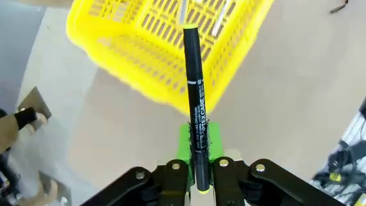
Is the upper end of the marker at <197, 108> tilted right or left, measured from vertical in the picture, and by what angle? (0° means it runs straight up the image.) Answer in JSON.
{"direction": "left", "degrees": 4}
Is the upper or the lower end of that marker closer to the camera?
the upper end
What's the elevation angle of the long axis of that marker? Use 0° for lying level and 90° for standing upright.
2°
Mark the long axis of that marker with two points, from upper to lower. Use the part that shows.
<191, 24> and <202, 191>
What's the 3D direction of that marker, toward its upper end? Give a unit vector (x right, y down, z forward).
x=-0.08, y=-0.96, z=-0.28
